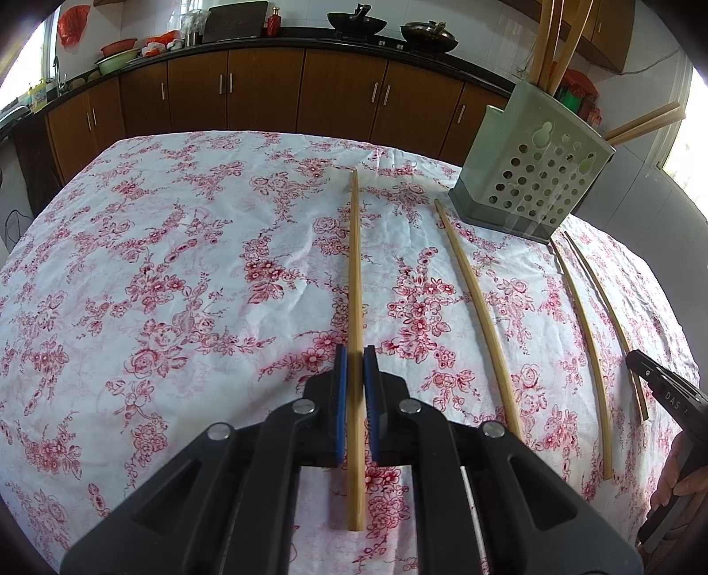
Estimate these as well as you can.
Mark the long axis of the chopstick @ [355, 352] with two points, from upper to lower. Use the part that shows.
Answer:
[353, 169] and [356, 531]
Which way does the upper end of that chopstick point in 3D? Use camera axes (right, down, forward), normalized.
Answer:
[0.00, -0.78, 0.63]
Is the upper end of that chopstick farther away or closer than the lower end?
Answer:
Farther away.
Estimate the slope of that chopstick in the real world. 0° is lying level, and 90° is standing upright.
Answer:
0°.
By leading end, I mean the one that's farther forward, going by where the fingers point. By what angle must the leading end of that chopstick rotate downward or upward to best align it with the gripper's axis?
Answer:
Turn it downward by 36°.
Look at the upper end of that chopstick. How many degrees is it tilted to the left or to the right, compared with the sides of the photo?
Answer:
0°.
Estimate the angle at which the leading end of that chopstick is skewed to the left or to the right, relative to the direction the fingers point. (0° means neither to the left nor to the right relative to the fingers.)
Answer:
0°.
